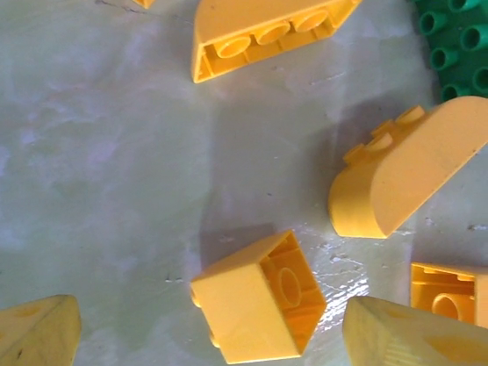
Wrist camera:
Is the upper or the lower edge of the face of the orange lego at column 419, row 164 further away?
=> Upper
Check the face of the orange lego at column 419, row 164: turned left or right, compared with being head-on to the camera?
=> Right
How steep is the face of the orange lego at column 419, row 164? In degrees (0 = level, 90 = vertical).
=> 1 degree
